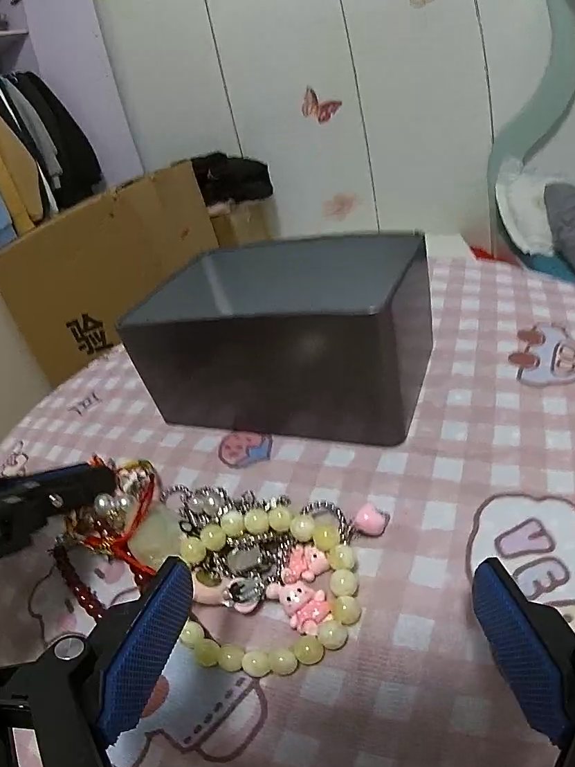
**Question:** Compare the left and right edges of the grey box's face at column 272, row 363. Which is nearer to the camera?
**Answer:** right

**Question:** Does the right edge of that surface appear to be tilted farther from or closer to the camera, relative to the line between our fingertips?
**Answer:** closer

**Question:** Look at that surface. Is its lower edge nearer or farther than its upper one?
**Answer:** farther

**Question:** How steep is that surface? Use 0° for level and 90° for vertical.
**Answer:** 90°

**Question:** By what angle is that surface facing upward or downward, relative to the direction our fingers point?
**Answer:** 34° down

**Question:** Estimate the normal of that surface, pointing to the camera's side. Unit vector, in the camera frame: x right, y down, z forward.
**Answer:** [-0.39, 0.61, -0.69]

